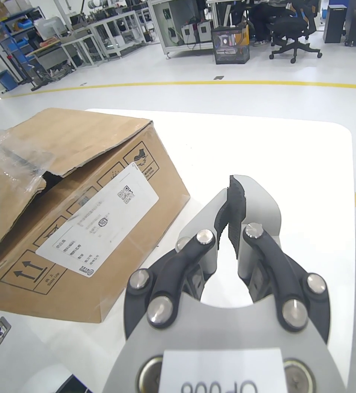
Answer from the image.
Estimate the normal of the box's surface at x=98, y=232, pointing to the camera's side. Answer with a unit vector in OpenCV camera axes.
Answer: [0.74, 0.29, -0.60]
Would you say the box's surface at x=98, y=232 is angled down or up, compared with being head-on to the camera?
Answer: down
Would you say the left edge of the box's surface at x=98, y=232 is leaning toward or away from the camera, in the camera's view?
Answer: toward the camera
